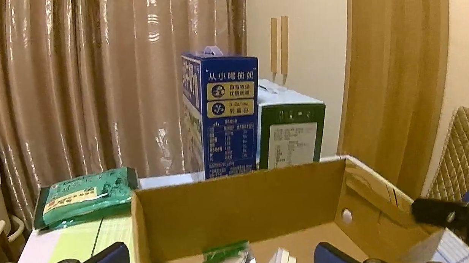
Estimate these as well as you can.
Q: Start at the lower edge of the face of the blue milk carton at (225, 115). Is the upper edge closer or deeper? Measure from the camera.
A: closer
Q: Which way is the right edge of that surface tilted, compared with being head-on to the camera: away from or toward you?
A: away
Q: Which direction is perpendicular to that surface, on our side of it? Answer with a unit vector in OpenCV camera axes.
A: (0.31, 0.30, -0.90)
